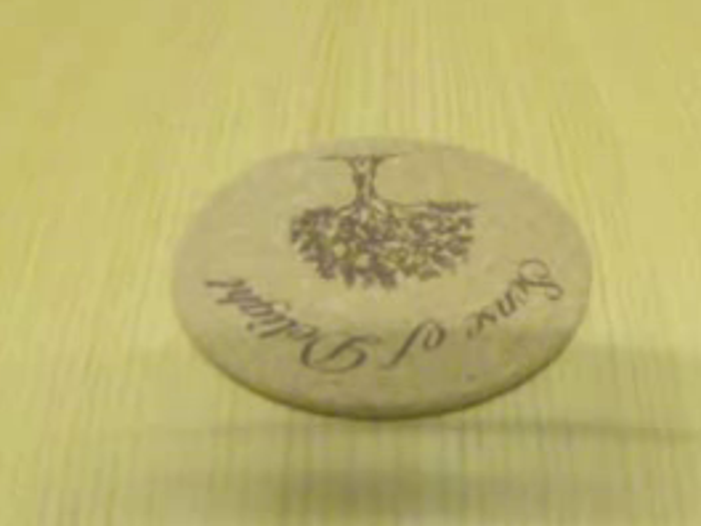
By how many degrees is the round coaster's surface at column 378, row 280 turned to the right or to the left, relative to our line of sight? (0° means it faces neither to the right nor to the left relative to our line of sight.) left by 1 degree
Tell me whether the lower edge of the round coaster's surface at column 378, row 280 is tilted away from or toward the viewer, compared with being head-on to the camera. toward
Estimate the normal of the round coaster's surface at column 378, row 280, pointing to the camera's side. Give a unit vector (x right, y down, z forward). x=-0.04, y=-0.68, z=-0.74
